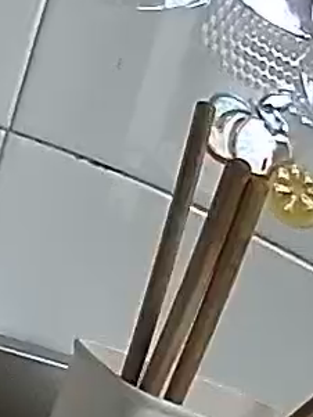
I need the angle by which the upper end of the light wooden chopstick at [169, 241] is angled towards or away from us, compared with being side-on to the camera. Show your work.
Ends: upper [206, 100]; lower [127, 383]
Axis, lower to upper (right, down, forward): (0.29, -0.95, -0.09)
Result: Towards by 7 deg.
